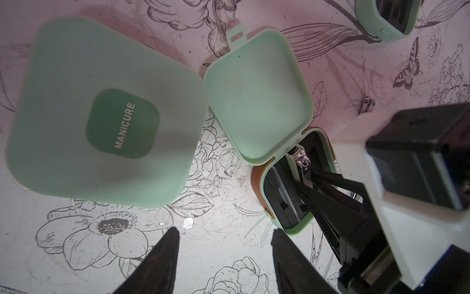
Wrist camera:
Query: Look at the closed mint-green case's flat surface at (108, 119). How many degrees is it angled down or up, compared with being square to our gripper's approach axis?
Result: Up by 16°
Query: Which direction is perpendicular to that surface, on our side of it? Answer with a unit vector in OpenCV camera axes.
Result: x=0.42, y=0.19, z=-0.89
